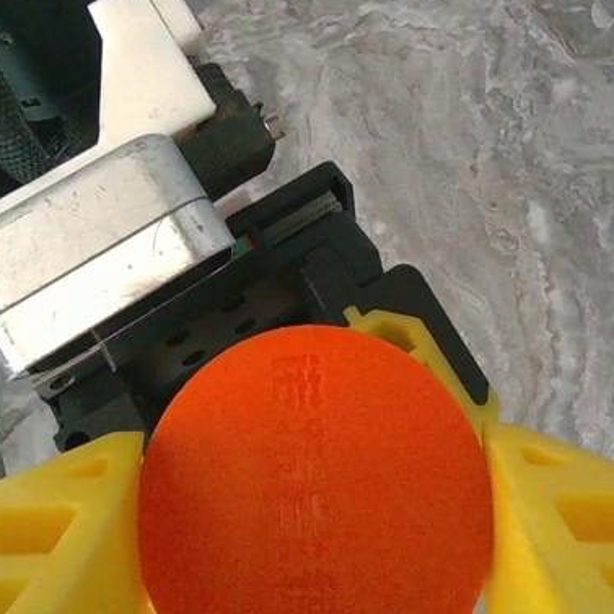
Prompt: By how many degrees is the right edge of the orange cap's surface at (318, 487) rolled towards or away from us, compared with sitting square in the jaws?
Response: 1 deg towards us

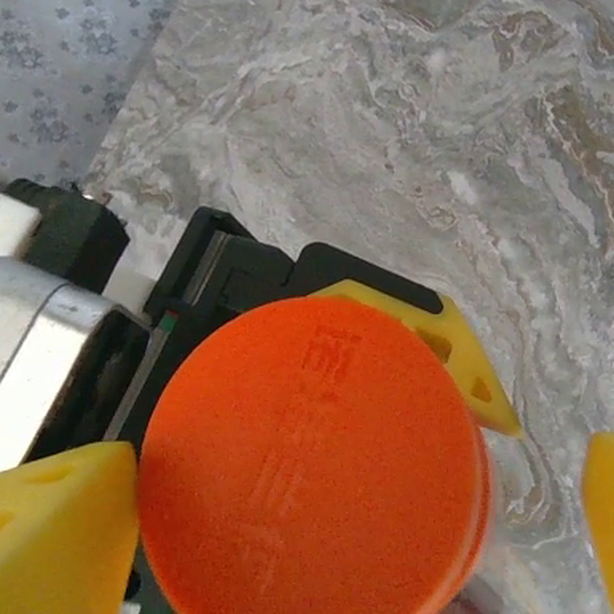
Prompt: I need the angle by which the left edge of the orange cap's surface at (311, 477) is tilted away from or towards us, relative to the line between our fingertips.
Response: 7 deg away from us

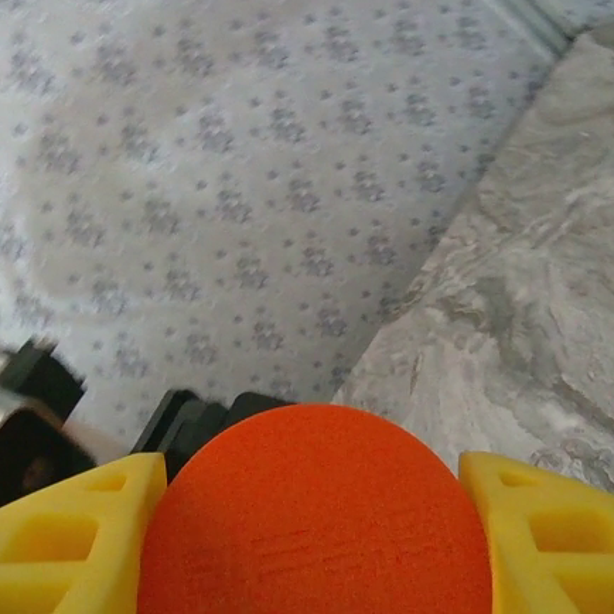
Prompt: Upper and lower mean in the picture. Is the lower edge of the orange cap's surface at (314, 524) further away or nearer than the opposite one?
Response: nearer

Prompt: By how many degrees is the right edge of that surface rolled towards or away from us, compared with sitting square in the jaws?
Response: 1 deg towards us

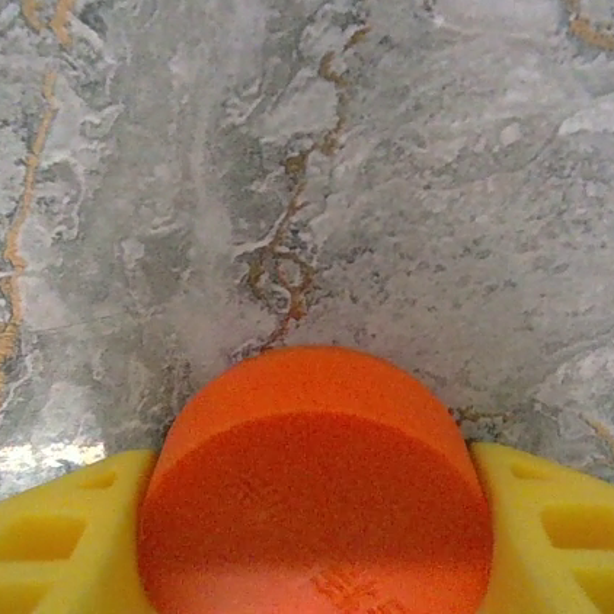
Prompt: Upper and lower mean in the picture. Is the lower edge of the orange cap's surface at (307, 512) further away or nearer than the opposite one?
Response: further away

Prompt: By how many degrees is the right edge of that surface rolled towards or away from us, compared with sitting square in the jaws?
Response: 2 deg towards us

